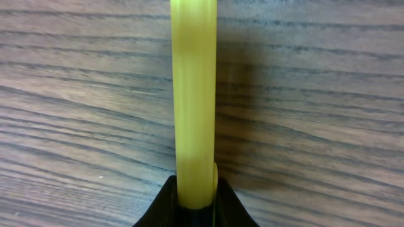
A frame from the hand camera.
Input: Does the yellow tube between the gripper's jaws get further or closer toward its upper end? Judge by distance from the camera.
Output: closer
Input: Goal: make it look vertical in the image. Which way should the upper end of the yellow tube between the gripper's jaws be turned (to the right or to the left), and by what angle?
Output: 0 degrees
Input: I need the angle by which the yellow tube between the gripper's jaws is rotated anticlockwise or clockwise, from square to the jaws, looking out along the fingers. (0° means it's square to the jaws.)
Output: 0 degrees
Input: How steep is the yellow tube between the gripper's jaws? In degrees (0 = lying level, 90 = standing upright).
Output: 0 degrees
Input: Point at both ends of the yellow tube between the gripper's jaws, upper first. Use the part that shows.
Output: (194, 0) and (194, 209)
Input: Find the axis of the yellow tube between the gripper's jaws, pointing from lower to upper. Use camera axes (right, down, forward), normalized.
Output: [0.01, -0.97, -0.25]
